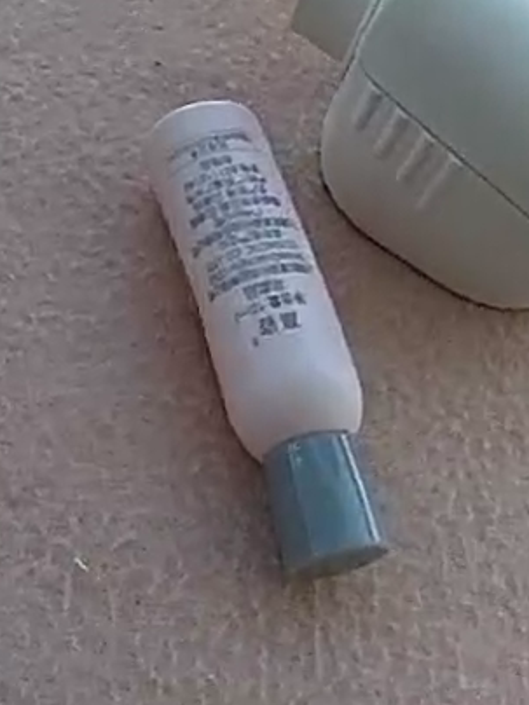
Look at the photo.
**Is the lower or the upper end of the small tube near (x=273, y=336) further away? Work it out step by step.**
Ends: upper (x=187, y=106); lower (x=341, y=572)
Axis, lower to upper (right, down, forward): x=-0.28, y=-0.91, z=0.30
Result: upper

